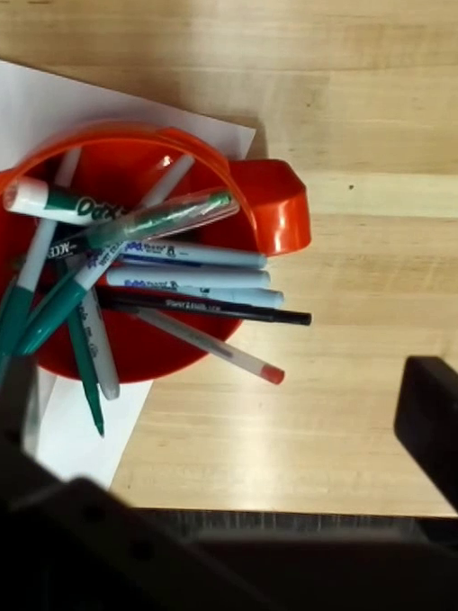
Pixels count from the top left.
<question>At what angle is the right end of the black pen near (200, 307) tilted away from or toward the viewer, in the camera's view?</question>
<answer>toward the viewer by 22 degrees</answer>
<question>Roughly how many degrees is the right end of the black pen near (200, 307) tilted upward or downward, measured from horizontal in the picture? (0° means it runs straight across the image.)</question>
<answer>downward by 6 degrees</answer>
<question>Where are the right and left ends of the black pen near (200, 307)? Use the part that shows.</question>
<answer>(312, 319) and (95, 295)</answer>
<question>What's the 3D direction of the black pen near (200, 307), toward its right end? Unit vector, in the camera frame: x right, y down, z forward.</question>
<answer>x=0.94, y=0.10, z=-0.33</answer>
